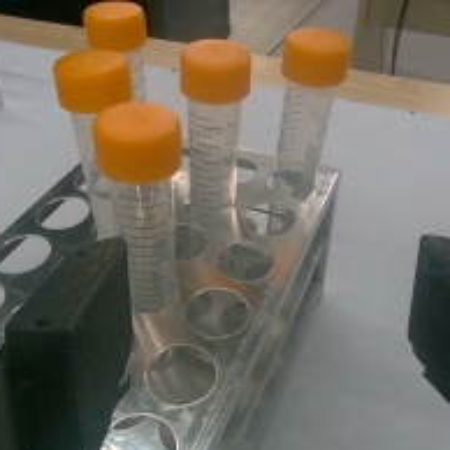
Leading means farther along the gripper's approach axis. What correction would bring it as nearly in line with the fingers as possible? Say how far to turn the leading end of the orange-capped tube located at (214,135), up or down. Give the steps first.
Ends: lower (209,221); upper (219,40)
Axis, upper to lower (right, down, forward): [-0.06, 0.73, 0.68]
Fingers: [0.02, -0.21, 0.98]
Result: turn it 59° up
